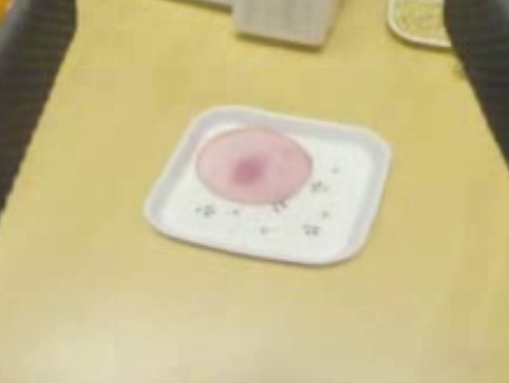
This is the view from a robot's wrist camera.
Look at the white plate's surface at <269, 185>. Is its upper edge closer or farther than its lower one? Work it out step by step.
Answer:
Normal (right, down, forward): x=0.08, y=-0.45, z=-0.89
Result: farther
